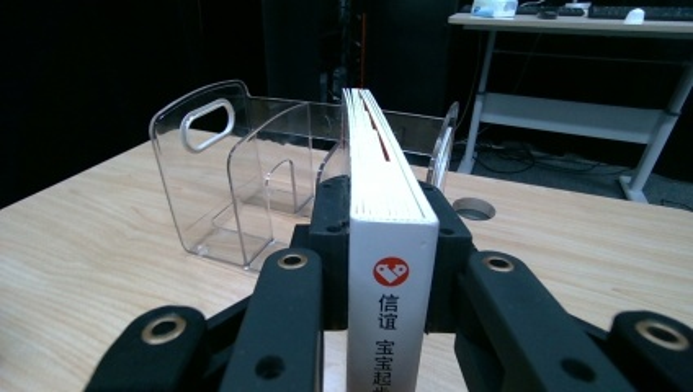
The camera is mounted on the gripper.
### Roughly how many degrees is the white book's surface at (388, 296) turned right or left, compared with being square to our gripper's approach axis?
Right by 1 degree.

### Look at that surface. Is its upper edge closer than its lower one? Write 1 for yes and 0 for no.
1

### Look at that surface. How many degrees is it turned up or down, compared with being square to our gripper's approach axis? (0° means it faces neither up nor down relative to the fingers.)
Down by 4 degrees.

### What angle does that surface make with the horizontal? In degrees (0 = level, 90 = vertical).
80 degrees.

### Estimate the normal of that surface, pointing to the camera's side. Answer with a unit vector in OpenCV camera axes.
(0.02, 0.37, -0.93)

